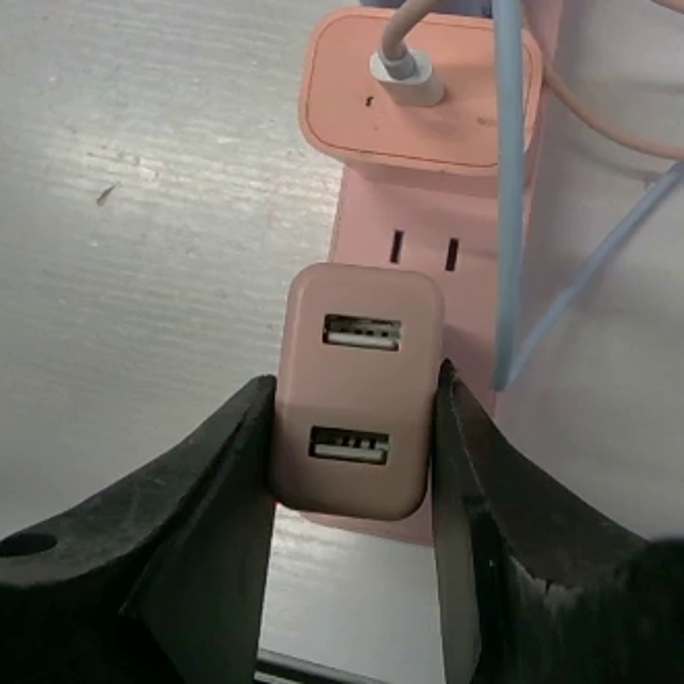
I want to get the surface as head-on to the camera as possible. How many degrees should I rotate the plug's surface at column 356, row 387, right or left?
turn it right by 3 deg
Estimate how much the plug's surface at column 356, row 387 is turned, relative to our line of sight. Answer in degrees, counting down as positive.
0
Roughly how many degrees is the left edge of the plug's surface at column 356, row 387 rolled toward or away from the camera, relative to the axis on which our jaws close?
0 deg
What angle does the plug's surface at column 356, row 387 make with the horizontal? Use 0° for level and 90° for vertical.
8 deg
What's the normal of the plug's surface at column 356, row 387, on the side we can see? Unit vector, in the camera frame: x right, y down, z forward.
x=-0.07, y=-0.05, z=-1.00
